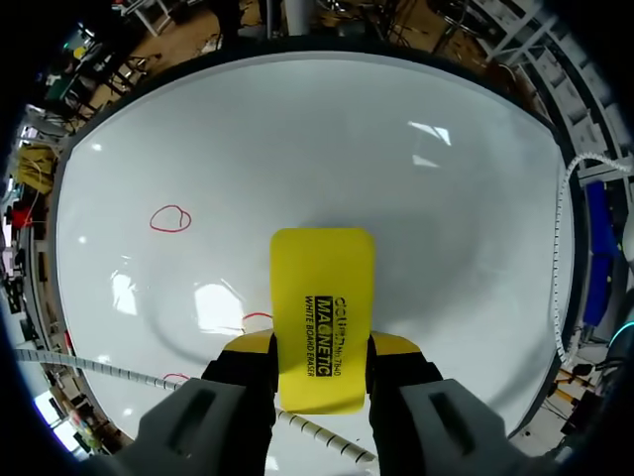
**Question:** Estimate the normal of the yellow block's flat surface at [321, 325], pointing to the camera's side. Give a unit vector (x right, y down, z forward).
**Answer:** x=-0.02, y=-0.07, z=-1.00

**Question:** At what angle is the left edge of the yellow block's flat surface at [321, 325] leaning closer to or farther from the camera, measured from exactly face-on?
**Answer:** 0°

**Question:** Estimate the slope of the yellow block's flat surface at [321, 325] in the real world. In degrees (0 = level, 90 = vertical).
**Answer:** 2°

